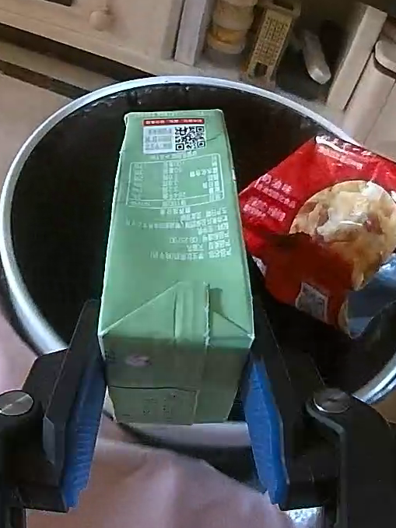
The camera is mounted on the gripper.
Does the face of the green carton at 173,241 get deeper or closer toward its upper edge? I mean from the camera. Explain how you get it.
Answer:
Normal (right, down, forward): (0.01, -0.63, -0.77)
Result: deeper
